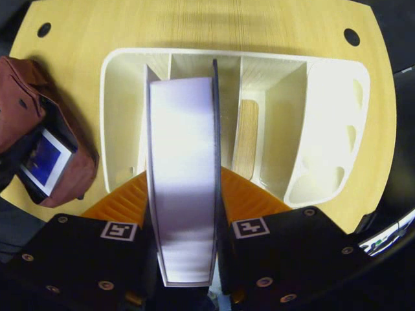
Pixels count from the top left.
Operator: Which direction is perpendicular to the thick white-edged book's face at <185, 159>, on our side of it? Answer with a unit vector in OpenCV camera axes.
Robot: x=0.07, y=0.13, z=-0.99
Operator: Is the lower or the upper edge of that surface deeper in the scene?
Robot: lower
